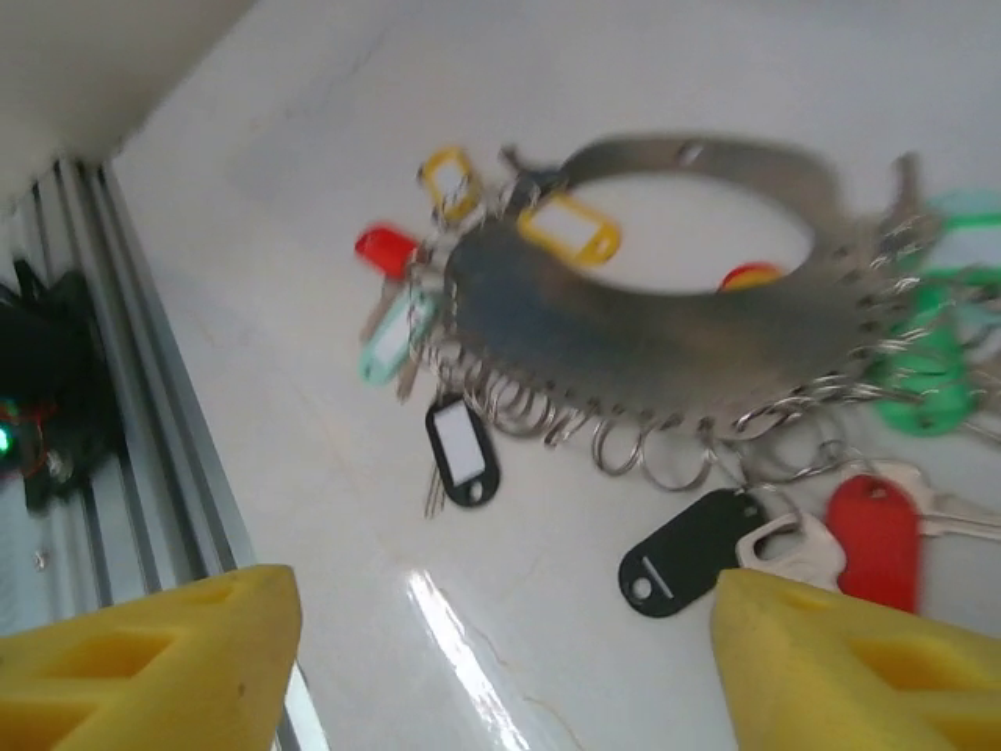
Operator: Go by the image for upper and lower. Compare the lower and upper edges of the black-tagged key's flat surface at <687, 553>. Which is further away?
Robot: The upper edge.
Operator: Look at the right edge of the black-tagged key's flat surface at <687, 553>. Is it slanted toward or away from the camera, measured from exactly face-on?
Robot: Toward the camera.
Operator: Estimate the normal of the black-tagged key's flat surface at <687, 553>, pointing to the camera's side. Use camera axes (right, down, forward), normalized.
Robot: (-0.46, -0.40, -0.80)
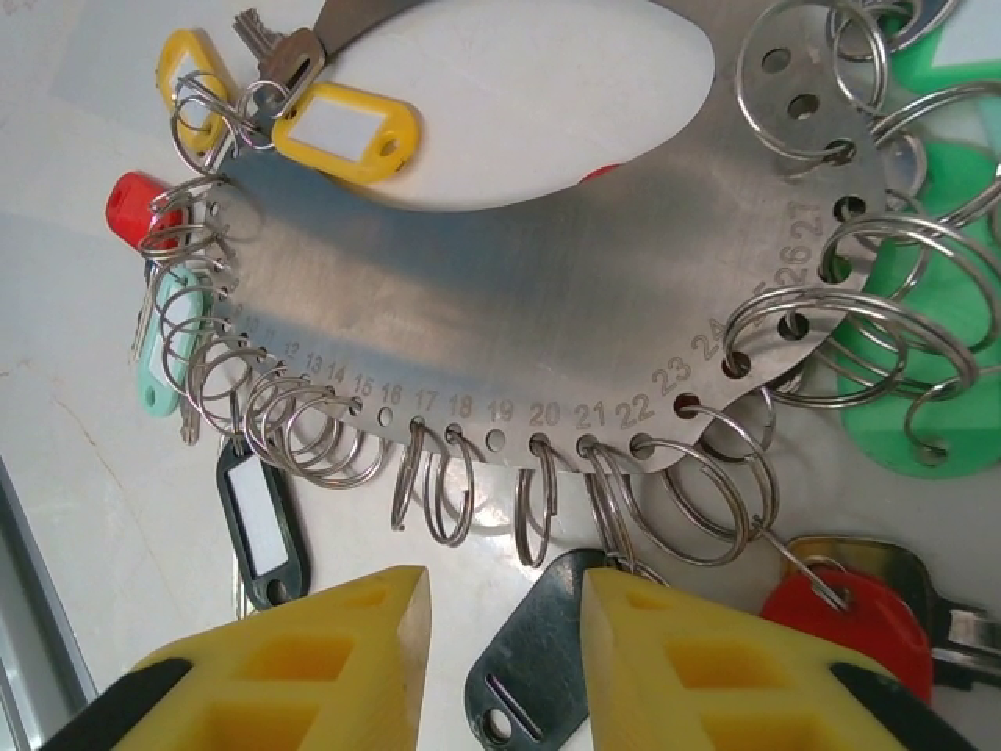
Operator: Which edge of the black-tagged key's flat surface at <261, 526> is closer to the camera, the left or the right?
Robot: The right edge.
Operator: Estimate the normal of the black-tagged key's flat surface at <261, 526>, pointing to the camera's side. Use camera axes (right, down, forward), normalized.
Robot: (-0.52, -0.11, -0.85)
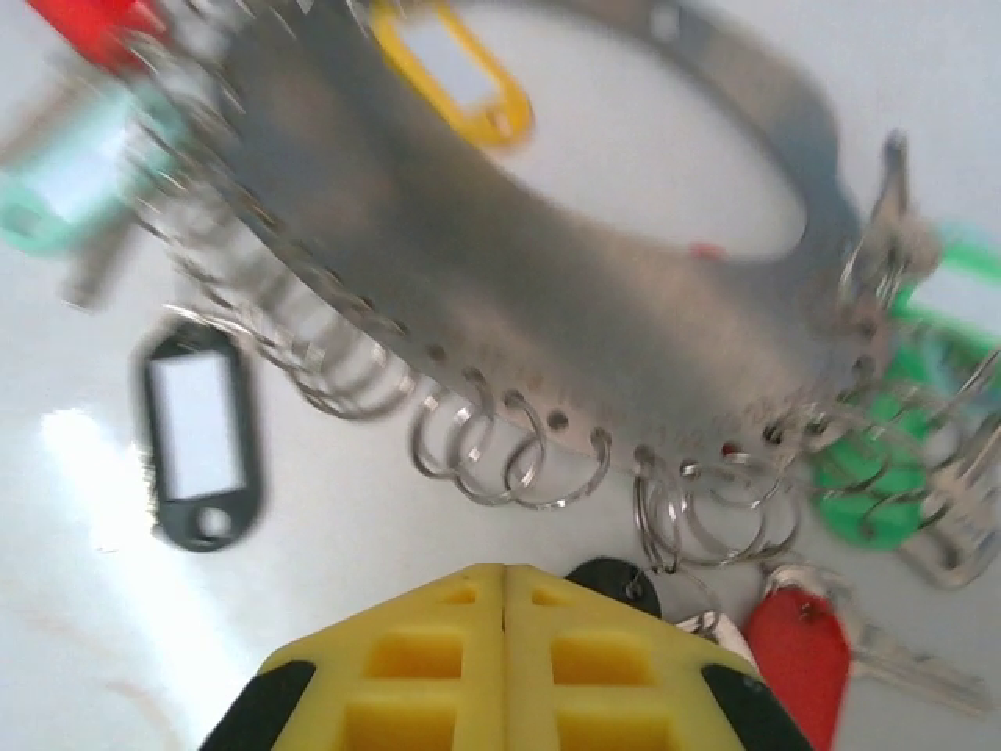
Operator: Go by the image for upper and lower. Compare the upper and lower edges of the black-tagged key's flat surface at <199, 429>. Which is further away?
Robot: The upper edge.
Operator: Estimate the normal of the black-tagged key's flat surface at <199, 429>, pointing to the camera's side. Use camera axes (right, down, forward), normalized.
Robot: (0.08, -0.22, -0.97)
